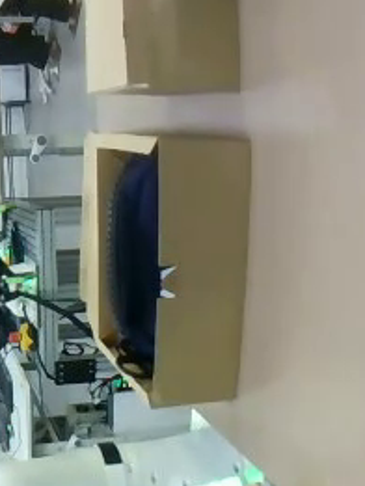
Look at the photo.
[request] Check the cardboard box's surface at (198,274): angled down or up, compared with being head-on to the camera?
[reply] down
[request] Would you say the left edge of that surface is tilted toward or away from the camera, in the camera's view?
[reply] toward
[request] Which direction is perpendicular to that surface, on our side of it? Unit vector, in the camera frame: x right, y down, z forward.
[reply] [0.38, 0.18, -0.91]
